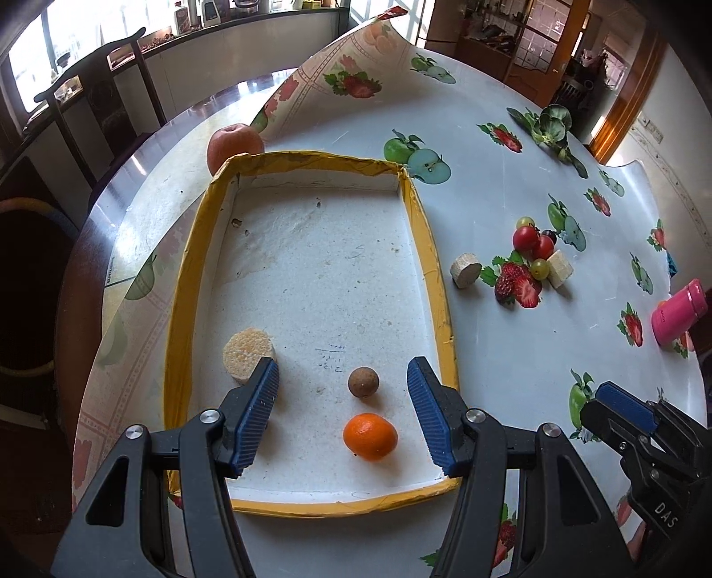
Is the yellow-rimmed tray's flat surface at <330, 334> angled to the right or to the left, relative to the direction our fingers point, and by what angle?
right by 4°
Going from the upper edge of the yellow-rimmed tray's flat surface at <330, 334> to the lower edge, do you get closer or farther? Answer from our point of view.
closer
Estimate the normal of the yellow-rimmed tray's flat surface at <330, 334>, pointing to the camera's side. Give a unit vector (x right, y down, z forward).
[0.11, -0.46, -0.88]
